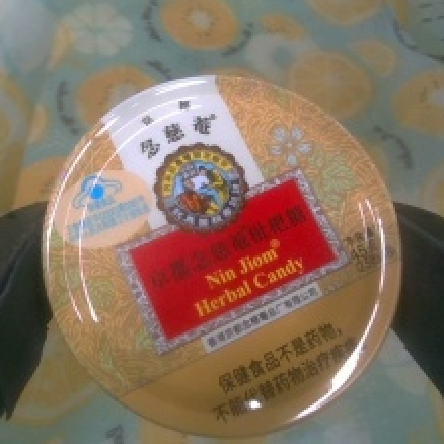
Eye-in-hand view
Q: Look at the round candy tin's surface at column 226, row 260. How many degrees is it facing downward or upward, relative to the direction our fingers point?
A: 29 degrees up
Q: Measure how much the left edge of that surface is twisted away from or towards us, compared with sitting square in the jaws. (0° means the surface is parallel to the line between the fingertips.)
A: 2 degrees towards
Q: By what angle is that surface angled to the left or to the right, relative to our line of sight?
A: 9 degrees right
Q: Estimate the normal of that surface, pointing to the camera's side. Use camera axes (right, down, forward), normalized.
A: [0.15, -0.15, -0.98]
